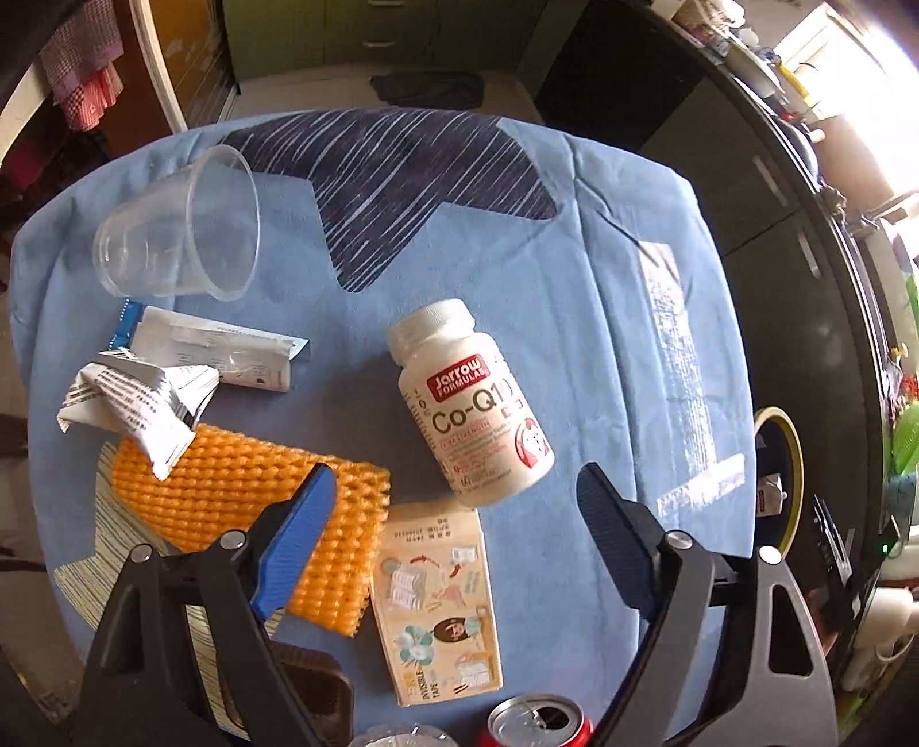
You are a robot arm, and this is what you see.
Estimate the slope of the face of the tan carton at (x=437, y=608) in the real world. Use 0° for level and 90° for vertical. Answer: 1 degree
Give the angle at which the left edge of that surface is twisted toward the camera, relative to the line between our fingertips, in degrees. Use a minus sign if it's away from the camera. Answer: 10
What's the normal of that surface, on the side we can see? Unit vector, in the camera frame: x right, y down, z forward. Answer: [0.20, -0.20, -0.96]
